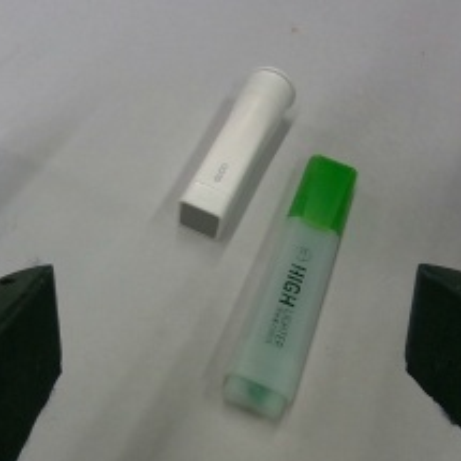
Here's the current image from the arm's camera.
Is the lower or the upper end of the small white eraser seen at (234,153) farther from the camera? upper
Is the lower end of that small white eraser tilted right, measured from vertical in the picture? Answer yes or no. no
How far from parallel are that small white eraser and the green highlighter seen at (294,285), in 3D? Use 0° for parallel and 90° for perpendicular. 4 deg
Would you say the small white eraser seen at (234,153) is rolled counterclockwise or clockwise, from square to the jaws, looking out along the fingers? clockwise
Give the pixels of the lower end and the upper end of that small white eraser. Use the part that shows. (193,230) and (279,70)
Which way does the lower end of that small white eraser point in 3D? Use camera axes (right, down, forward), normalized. [-0.37, 0.77, -0.52]
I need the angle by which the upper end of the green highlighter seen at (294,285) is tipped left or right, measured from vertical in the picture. right by 18 deg
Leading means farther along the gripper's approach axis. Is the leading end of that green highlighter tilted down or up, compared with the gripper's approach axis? up
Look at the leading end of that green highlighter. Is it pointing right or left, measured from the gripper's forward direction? right
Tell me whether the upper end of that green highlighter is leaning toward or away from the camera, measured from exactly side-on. away
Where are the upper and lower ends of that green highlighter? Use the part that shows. (336,160) and (253,410)
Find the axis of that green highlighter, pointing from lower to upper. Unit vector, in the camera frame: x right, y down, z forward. [0.34, -0.75, 0.56]
